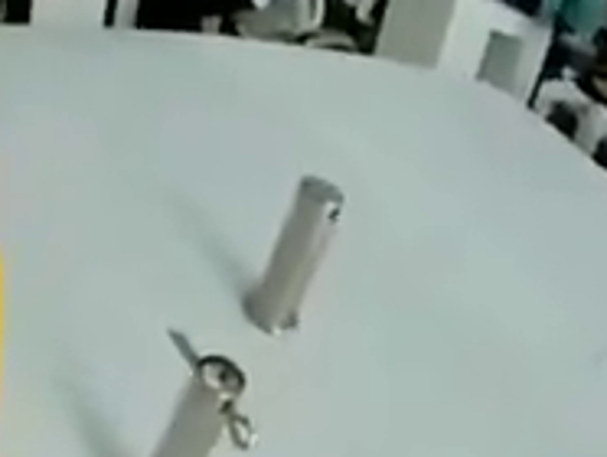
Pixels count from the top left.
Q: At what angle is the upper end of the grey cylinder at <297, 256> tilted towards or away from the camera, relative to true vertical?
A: away from the camera by 1 degree
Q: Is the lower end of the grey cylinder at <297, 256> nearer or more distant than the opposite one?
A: more distant
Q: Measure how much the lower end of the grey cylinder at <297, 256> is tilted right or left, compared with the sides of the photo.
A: left by 23 degrees
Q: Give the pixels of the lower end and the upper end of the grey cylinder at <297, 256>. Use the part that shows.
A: <263, 329> and <327, 182>
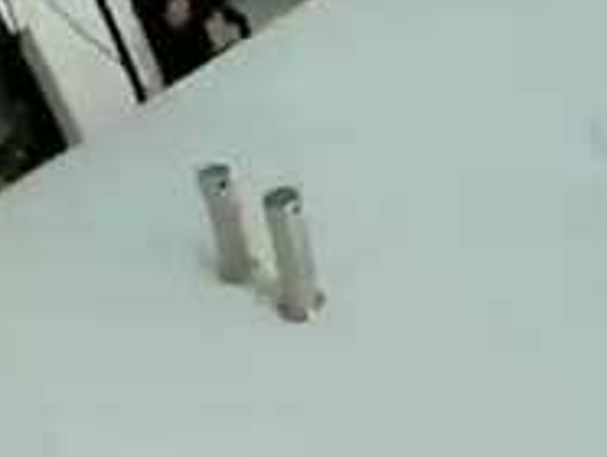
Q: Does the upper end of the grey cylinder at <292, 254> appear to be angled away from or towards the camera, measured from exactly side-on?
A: towards the camera
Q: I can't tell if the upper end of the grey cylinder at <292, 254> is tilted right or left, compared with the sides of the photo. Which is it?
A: left
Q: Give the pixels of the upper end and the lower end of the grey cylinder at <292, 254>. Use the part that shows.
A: <278, 188> and <303, 321>
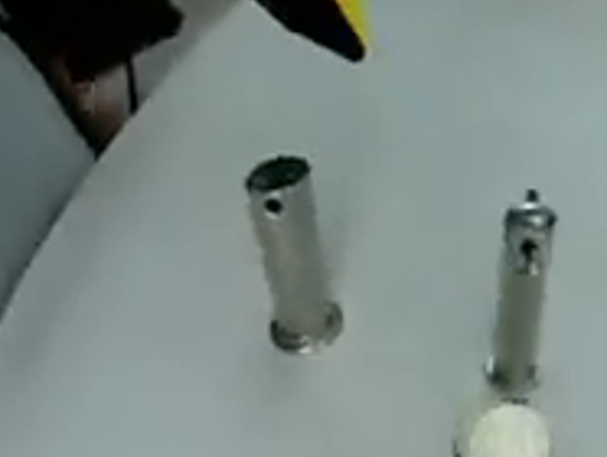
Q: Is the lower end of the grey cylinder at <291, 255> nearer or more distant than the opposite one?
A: more distant
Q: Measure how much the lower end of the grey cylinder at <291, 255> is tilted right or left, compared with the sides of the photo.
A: right by 11 degrees
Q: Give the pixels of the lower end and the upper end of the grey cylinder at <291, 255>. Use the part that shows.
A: <312, 351> and <276, 158>
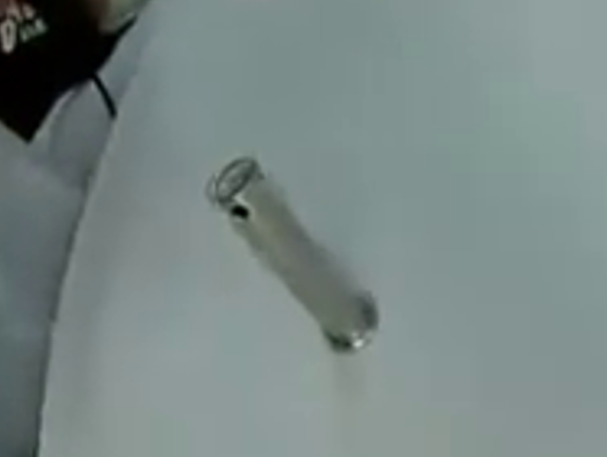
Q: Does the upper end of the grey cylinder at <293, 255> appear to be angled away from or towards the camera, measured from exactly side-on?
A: towards the camera
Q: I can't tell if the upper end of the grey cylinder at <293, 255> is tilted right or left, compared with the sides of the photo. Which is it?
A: left
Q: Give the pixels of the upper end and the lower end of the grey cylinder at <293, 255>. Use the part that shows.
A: <225, 166> and <367, 340>
